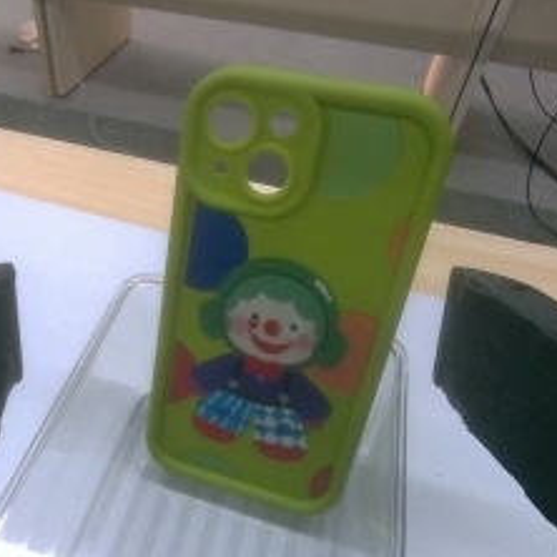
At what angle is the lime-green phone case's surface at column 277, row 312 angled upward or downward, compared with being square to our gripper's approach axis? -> down by 4°
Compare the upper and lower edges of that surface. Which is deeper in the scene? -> lower
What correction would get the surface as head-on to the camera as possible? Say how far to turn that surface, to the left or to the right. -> turn it right by 8°
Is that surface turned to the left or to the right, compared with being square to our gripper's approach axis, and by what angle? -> left by 16°
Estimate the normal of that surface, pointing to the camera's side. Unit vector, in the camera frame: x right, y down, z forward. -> [-0.11, 0.40, -0.91]
